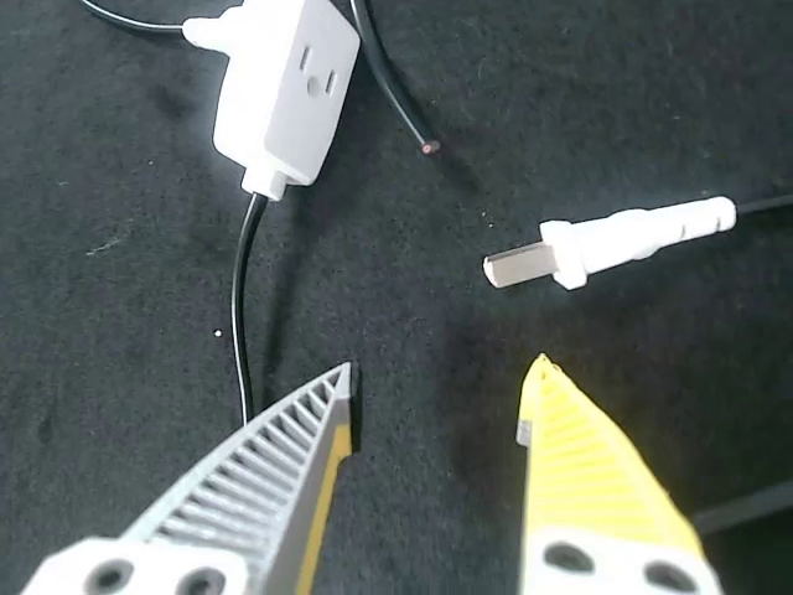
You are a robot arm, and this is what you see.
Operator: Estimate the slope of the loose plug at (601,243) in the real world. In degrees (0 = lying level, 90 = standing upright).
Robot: 7 degrees.
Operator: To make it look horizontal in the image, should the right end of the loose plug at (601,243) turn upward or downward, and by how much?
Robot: Turn it downward by 15 degrees.
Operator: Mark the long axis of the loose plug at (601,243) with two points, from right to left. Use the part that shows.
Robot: (737,207) and (484,273)
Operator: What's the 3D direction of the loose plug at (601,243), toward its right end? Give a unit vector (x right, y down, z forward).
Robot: x=0.96, y=-0.25, z=-0.16
